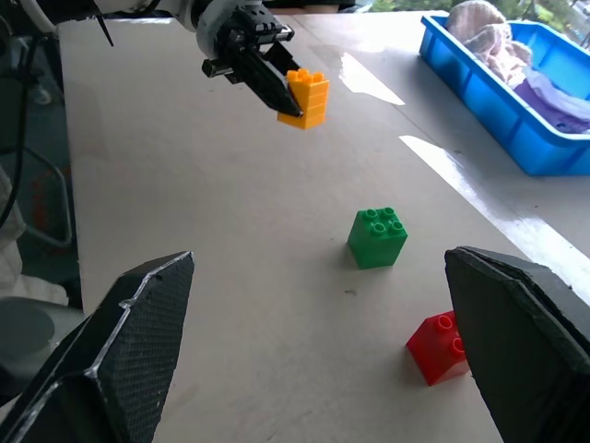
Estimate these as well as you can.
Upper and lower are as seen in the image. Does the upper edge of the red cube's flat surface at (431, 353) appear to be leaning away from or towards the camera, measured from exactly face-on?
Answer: Towards the camera.
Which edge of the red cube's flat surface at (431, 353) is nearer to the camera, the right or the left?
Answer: The right edge.
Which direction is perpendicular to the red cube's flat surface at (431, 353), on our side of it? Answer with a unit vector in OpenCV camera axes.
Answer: [-0.91, 0.07, -0.41]
